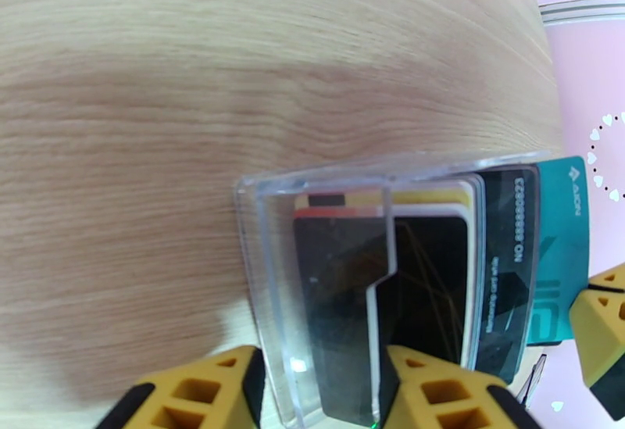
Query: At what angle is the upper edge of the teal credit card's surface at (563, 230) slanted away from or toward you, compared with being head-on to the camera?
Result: 10° toward me
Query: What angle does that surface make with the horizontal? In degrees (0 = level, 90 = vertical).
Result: 79°
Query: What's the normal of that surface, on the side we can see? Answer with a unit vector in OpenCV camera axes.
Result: x=-0.68, y=0.12, z=-0.73
